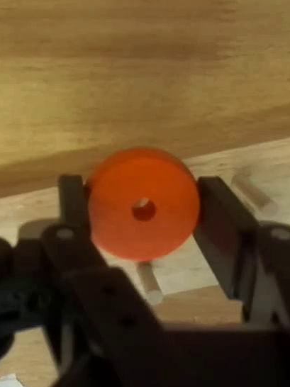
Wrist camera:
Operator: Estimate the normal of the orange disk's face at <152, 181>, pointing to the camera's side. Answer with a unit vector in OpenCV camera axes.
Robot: [0.19, 0.23, -0.95]
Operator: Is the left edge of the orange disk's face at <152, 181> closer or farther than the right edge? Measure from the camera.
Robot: closer
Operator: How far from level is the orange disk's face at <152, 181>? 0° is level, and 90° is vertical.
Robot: 8 deg
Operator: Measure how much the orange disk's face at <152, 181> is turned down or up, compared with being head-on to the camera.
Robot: 12 deg down
